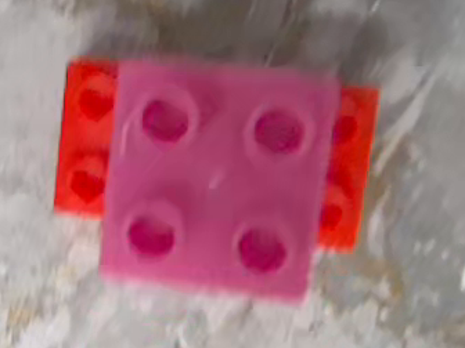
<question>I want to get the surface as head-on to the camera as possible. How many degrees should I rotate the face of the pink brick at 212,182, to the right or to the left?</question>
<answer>turn it 2° left</answer>
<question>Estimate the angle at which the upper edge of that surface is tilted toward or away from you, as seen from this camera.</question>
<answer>6° toward</answer>
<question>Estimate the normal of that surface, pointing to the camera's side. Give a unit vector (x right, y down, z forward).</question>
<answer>[0.05, 0.10, -0.99]</answer>
